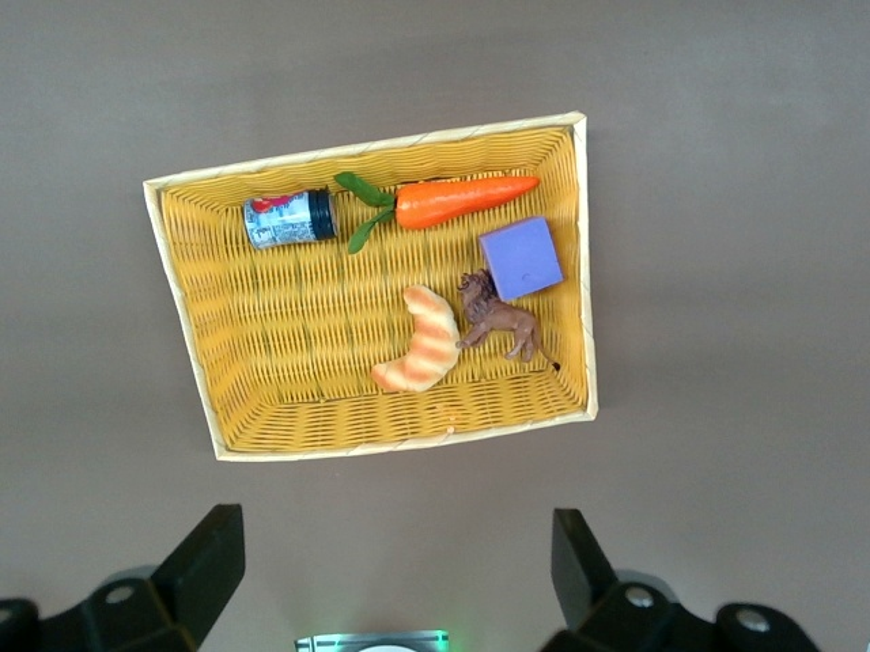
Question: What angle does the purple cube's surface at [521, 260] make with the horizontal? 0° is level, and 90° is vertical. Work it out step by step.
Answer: Normal (right, down, forward): [-0.12, 0.16, -0.98]
Up: [0.02, 0.26, -0.97]
Result: 10 degrees

